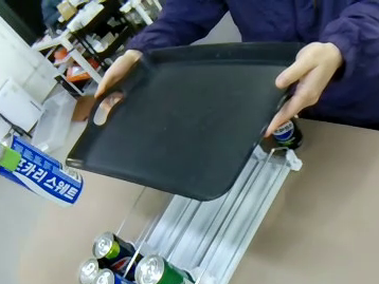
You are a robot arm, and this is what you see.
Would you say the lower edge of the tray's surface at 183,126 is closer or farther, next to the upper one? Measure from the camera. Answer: closer
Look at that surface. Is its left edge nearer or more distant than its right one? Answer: more distant
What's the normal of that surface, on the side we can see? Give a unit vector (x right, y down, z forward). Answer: [-0.54, -0.59, -0.60]
